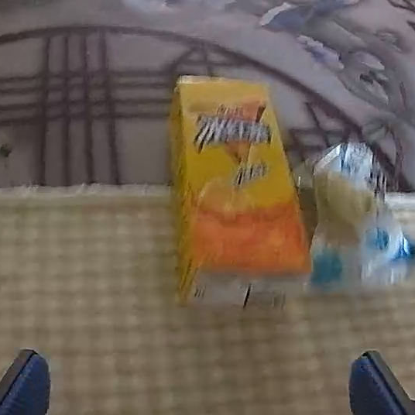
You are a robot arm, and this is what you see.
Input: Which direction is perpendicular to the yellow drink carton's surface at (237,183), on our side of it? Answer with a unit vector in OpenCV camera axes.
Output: x=0.19, y=-0.59, z=-0.79
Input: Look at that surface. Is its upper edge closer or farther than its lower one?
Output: Farther.
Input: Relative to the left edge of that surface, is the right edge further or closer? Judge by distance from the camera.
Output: Further.
